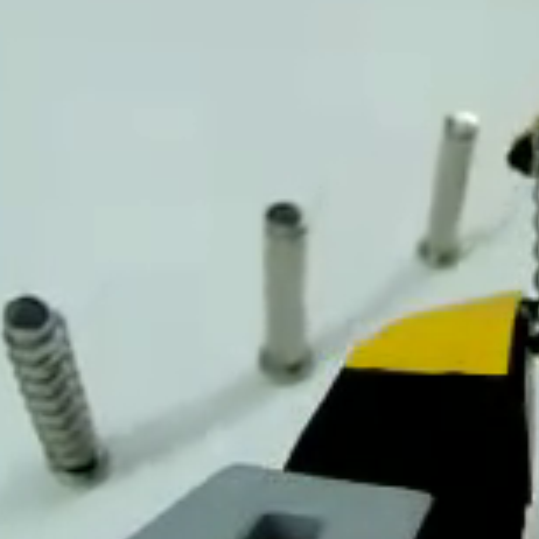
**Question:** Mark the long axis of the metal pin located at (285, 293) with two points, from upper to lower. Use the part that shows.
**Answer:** (285, 205) and (288, 380)

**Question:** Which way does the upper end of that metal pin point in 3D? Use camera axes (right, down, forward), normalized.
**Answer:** x=0.01, y=-0.73, z=-0.68

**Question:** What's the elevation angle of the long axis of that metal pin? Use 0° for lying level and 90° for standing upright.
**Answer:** 89°

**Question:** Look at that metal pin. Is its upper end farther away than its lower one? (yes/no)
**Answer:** No

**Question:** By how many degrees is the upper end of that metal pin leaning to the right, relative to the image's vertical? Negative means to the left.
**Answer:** -1

